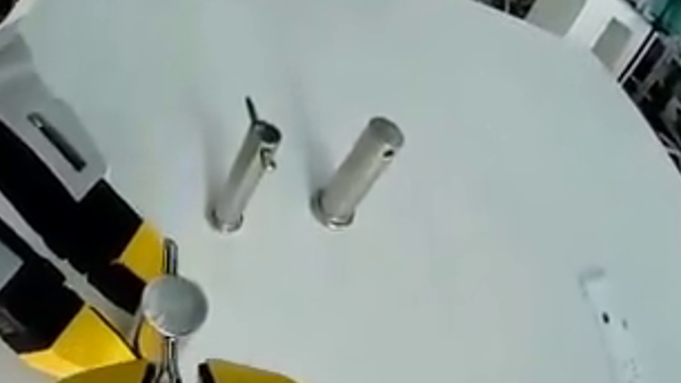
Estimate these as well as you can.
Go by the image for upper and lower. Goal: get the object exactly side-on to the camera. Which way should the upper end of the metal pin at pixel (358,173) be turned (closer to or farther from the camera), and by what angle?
Turn it 39 degrees farther from the camera
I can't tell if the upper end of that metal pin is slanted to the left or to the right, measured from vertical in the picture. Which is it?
Right
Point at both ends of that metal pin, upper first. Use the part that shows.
(393,123) and (321,222)
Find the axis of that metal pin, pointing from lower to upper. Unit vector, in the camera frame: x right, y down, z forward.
[0.45, -0.60, -0.67]
